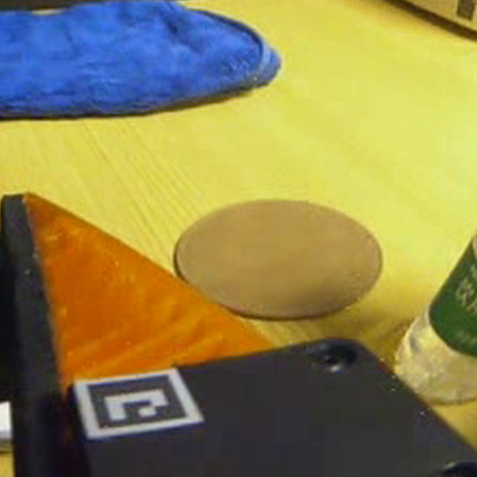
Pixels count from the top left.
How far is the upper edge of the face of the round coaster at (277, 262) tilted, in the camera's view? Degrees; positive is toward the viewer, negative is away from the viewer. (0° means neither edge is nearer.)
-49
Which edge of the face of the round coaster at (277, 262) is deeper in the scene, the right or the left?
Right
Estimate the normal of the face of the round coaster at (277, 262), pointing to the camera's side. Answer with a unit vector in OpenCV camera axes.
[0.15, -0.77, -0.63]
